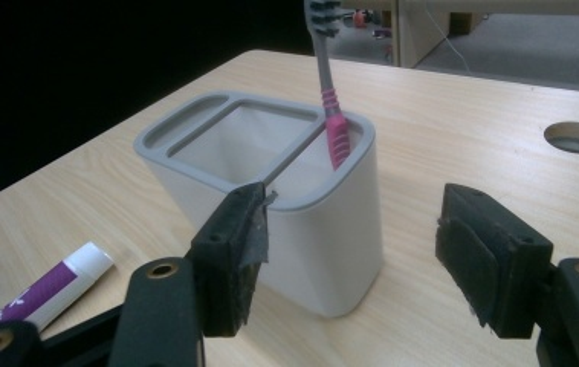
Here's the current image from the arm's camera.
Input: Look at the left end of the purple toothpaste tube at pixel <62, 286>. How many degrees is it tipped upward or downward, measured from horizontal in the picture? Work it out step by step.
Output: Ends: left <12, 327>; right <102, 252>
Result: 40° downward
